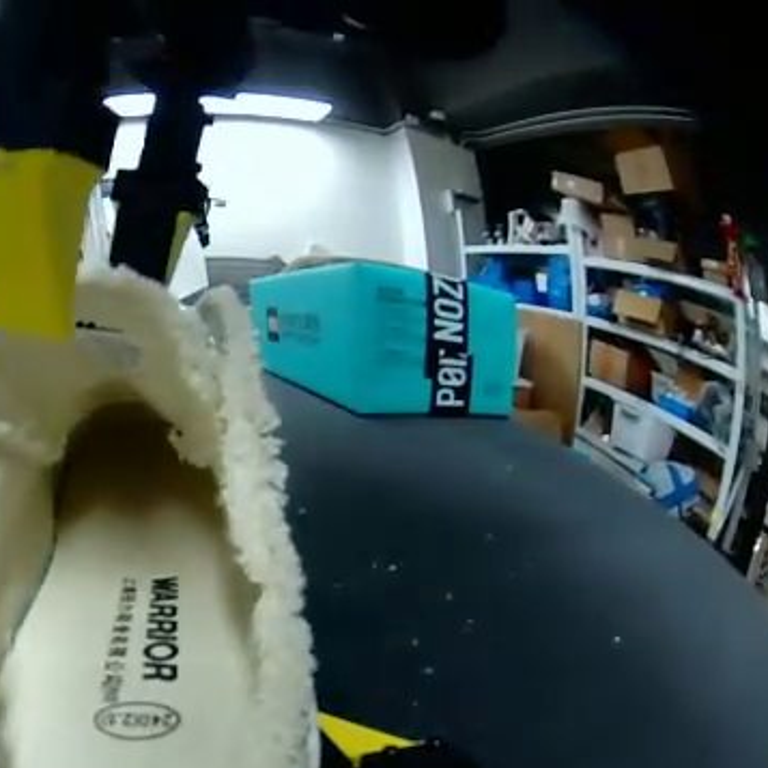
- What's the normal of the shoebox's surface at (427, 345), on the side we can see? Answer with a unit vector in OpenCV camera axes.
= x=0.52, y=0.18, z=-0.83
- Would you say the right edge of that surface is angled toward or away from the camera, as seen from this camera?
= Away
